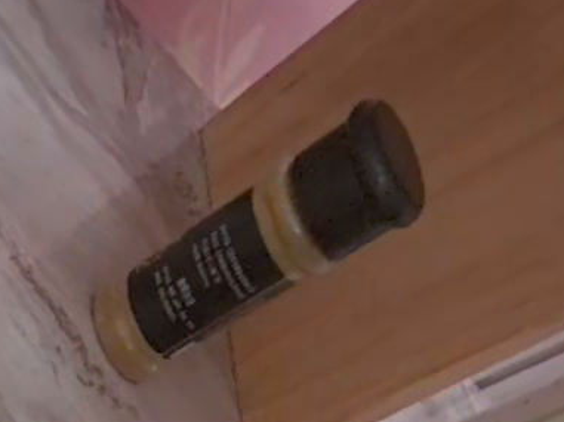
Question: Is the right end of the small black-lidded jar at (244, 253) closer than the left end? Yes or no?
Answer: Yes

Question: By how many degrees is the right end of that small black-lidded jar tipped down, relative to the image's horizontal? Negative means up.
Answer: -34

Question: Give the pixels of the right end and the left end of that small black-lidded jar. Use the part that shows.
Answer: (411, 142) and (103, 347)

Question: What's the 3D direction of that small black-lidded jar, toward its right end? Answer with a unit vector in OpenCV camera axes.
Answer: x=0.83, y=-0.48, z=-0.28

